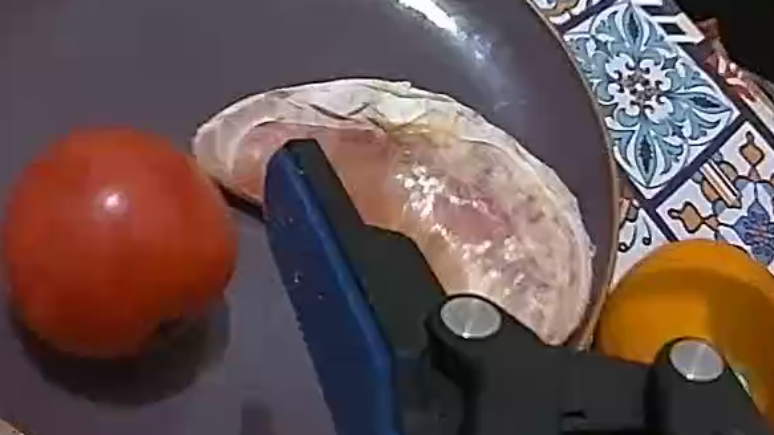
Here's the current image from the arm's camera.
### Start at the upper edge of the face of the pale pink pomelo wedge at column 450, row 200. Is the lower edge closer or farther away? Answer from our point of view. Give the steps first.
Normal (right, down, forward): x=0.06, y=-0.28, z=-0.96
Result: closer

